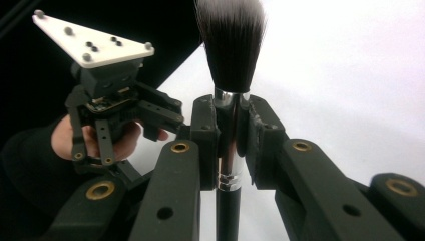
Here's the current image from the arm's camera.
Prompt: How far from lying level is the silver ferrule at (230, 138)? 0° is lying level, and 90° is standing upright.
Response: 47°

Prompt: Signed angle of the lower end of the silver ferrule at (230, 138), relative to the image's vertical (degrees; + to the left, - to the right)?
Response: 1

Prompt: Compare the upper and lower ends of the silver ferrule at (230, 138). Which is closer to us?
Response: upper

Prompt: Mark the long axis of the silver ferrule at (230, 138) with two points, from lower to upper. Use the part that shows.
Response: (229, 190) and (230, 88)

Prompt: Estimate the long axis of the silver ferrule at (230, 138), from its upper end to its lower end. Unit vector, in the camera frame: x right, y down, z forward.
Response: x=0.01, y=0.96, z=0.30

